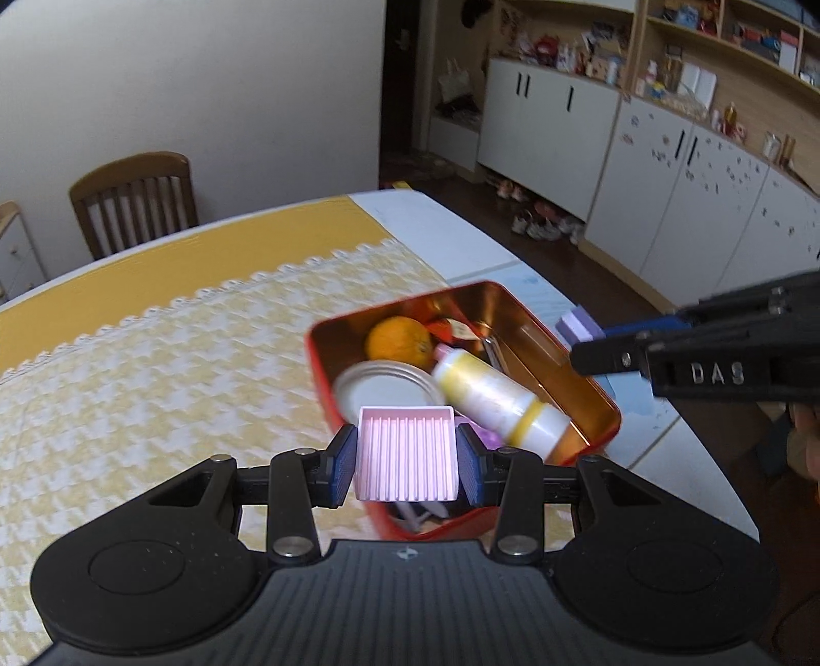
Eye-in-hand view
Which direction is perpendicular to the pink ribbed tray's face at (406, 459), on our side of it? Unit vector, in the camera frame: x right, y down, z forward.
(-0.01, -0.64, -0.77)
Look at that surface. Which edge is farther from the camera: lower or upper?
upper
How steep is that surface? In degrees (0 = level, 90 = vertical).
8 deg
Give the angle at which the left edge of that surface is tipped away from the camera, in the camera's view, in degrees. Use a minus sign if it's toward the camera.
1
